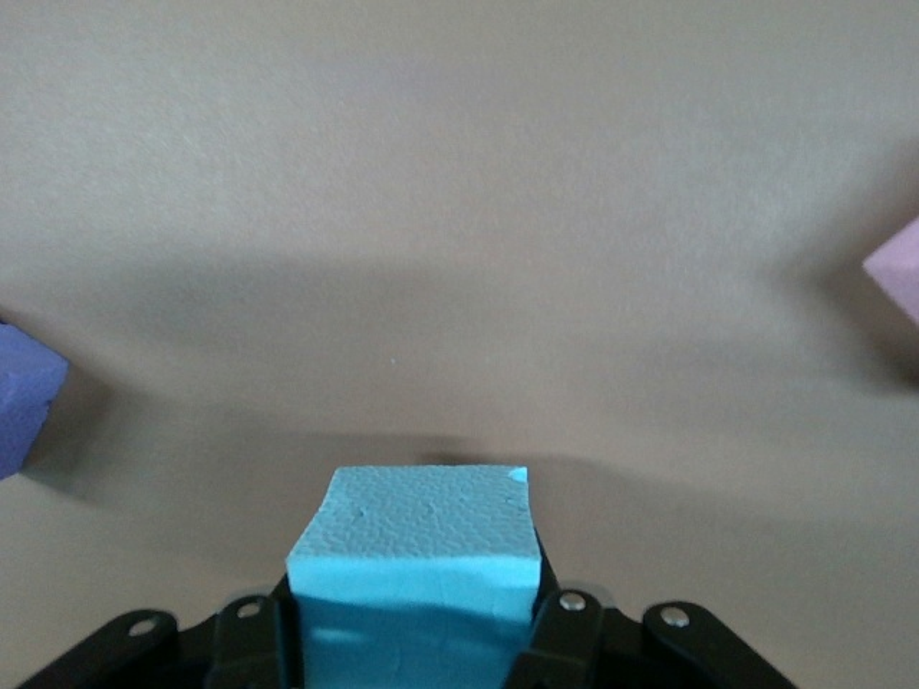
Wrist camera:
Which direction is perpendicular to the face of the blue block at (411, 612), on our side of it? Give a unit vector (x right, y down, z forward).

x=-0.04, y=0.20, z=-0.98

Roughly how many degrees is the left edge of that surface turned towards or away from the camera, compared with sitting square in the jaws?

3 degrees away from the camera.

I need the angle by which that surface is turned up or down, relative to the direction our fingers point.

5 degrees down.

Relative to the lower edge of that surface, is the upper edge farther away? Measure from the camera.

No.

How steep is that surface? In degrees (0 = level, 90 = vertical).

5 degrees.

